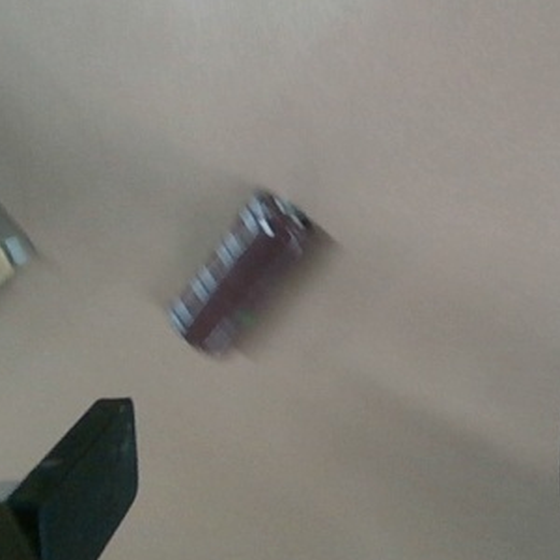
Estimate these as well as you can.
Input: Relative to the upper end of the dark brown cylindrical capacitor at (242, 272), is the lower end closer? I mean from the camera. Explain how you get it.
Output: Ends: lower (191, 344); upper (290, 203)
Axis, upper to lower (right, down, forward): x=-0.55, y=0.80, z=0.25
Result: no
